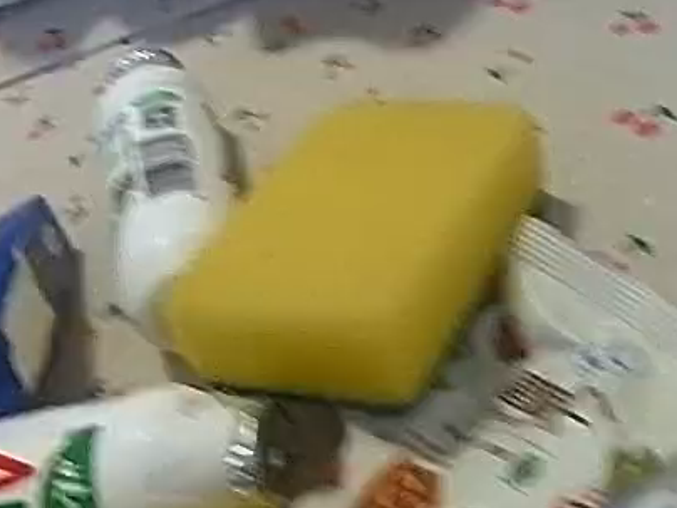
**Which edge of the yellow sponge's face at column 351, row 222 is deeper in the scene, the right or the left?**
The left edge

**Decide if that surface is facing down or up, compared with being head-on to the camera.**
Up

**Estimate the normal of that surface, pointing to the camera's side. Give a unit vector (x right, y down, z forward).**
(-0.30, -0.74, -0.60)

